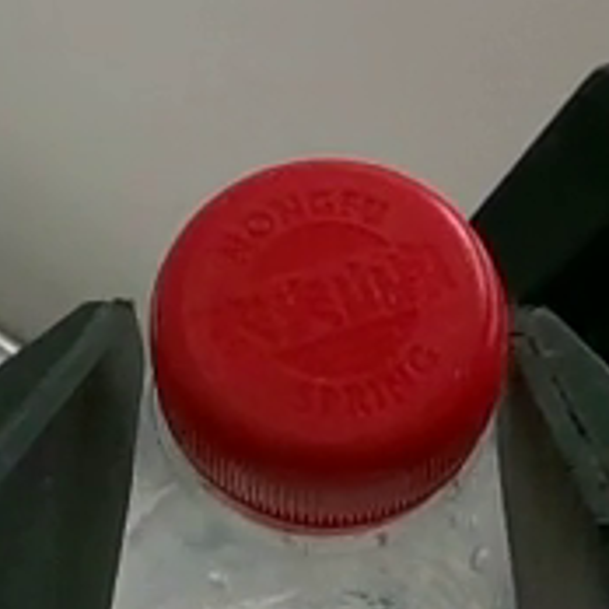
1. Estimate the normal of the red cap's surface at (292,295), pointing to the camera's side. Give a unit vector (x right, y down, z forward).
[0.01, -0.36, -0.93]
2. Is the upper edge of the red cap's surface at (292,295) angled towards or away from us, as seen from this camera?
away
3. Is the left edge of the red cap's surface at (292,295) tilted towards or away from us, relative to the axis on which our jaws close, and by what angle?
3° towards
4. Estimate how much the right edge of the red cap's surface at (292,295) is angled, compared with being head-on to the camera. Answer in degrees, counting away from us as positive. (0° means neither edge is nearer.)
0
